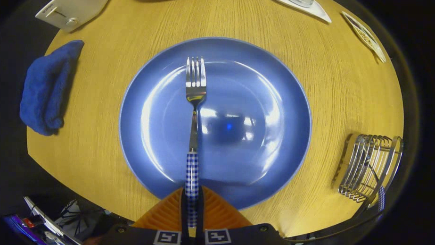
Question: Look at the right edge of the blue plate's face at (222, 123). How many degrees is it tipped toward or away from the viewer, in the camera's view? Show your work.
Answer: Normal (right, down, forward): (0.01, -0.05, -1.00)
Result: 2° away from the viewer

